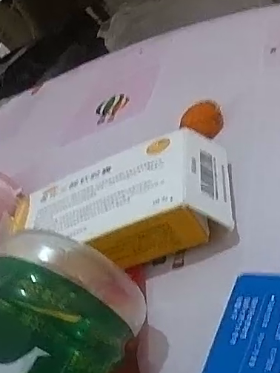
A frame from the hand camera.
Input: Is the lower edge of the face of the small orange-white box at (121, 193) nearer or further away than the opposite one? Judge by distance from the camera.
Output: nearer
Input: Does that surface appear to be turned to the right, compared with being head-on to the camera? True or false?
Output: false
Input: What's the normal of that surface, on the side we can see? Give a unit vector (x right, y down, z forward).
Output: [-0.46, -0.72, -0.53]
